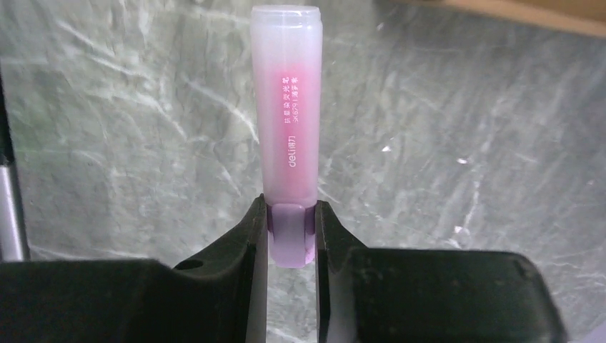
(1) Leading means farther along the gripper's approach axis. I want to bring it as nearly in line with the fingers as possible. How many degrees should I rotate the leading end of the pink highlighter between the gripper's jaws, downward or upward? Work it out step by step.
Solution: Ends: upper 283,5; lower 294,267
Axis, lower to upper (right, down, forward): (-0.01, -0.85, -0.53)
Fingers: (0.02, -0.77, 0.64)
Result: Turn it down by 72°
